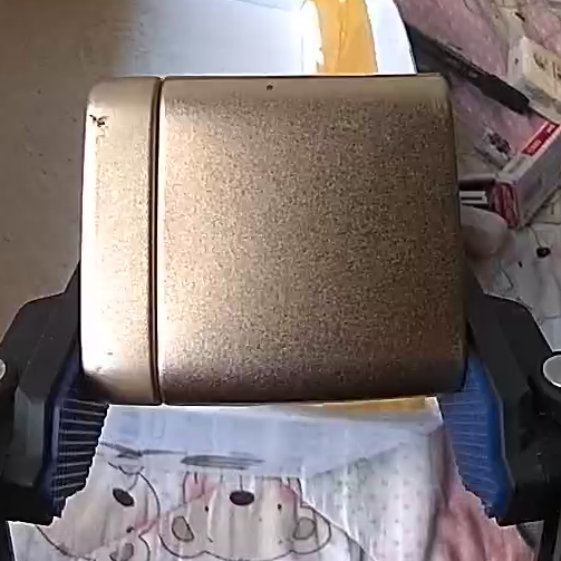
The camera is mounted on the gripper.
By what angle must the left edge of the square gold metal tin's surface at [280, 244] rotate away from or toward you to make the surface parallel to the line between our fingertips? Turn it 1° toward me
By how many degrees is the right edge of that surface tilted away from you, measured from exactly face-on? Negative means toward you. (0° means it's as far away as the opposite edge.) 1
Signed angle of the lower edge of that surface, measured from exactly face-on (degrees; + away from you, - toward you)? -4
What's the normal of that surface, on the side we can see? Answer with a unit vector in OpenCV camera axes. [0.01, -0.02, -1.00]
